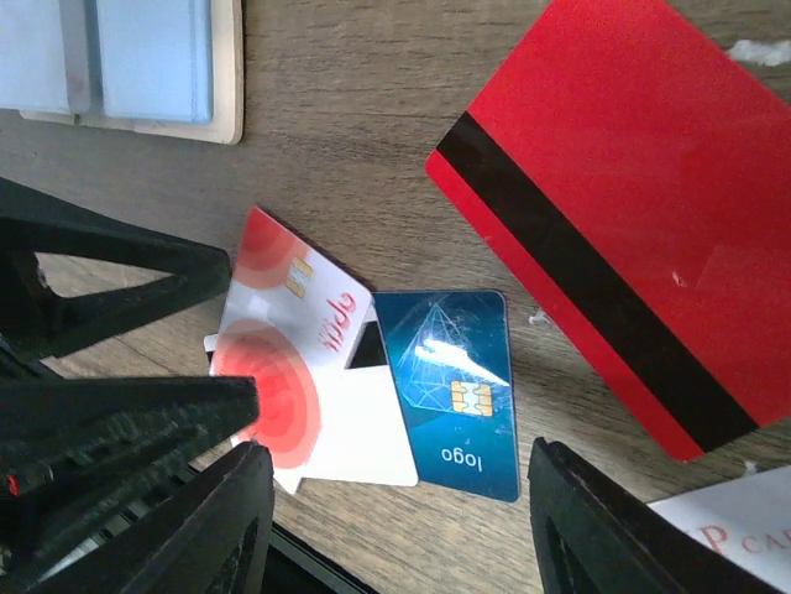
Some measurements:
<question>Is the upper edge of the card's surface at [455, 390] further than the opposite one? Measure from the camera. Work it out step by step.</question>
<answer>Normal (right, down, forward): x=-0.56, y=0.18, z=-0.81
Result: No.</answer>
